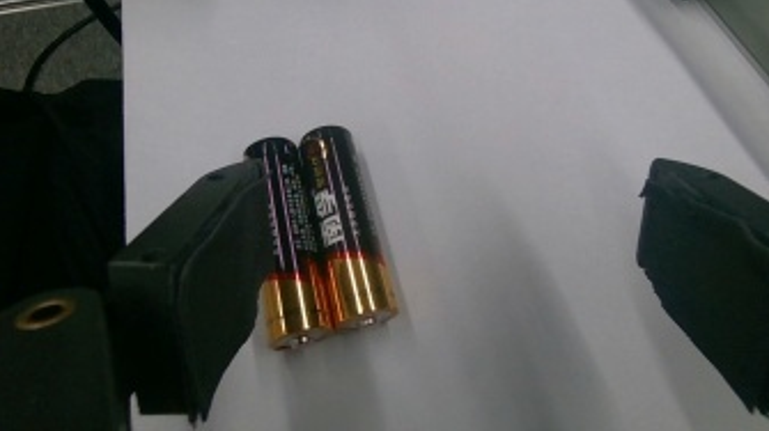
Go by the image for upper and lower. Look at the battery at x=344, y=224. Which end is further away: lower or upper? upper
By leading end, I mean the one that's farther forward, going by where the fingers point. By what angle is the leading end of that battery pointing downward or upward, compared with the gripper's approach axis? up by 41 degrees
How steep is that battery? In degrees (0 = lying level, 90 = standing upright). 1 degree
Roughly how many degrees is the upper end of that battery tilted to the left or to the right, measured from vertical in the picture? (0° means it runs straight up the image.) left by 13 degrees
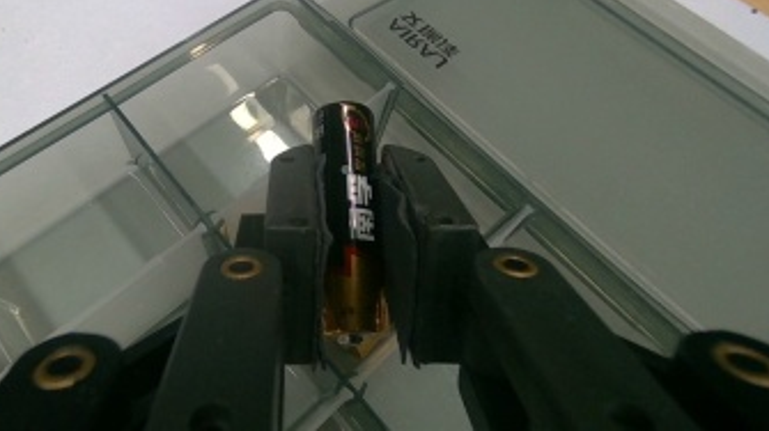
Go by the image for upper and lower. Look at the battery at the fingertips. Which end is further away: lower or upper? upper
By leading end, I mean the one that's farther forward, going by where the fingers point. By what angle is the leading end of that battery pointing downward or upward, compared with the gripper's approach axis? up by 42 degrees
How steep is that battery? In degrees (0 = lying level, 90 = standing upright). 2 degrees
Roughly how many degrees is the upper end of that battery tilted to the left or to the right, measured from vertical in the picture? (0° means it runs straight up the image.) left by 3 degrees
